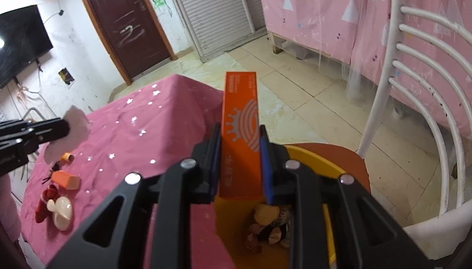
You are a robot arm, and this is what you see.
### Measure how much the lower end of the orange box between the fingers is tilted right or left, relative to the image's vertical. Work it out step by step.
Ends: lower (240, 199); upper (240, 71)
Result: 0°.

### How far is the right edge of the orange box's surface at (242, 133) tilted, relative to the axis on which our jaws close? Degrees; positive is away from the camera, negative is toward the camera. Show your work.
Normal (right, down, forward): x=-0.01, y=-0.38, z=-0.92
Line between the fingertips: x=1.00, y=0.00, z=-0.01
Result: 0

